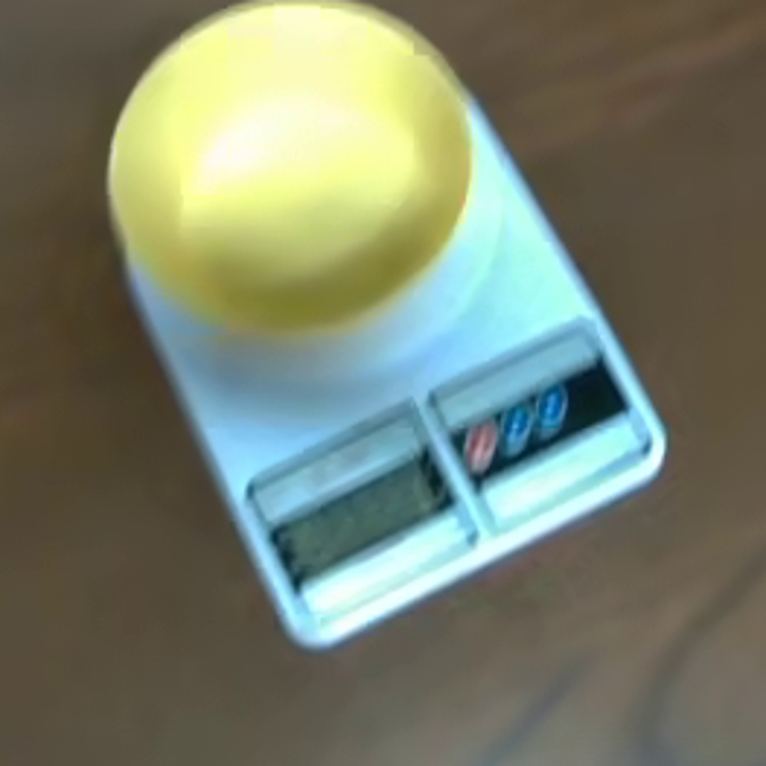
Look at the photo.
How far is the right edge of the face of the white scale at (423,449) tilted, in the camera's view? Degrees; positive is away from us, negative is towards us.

3

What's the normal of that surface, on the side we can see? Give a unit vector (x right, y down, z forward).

[0.00, -0.20, -0.98]

